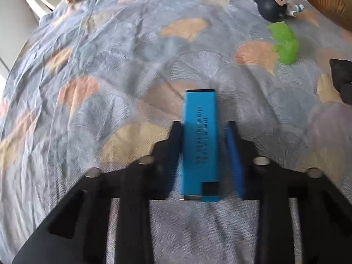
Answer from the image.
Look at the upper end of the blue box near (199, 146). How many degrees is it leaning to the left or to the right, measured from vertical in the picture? 0°
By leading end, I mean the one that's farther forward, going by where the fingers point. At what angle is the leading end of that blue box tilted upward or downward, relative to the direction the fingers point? up by 36°
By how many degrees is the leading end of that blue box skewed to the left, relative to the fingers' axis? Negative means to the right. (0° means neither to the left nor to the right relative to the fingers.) 0
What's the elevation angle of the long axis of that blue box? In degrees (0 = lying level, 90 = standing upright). 1°
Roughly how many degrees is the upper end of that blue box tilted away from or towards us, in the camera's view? away by 19°
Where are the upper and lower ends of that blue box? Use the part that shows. (200, 89) and (199, 201)
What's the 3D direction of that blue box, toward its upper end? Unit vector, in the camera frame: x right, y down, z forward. x=0.07, y=-0.93, z=0.37
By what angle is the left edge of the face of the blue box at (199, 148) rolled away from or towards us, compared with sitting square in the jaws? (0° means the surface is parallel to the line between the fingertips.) away by 2°
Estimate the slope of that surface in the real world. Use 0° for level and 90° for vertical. 2°
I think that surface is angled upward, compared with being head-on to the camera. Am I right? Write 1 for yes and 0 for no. 1
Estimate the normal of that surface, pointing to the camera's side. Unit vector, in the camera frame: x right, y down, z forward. x=-0.15, y=-0.38, z=-0.91
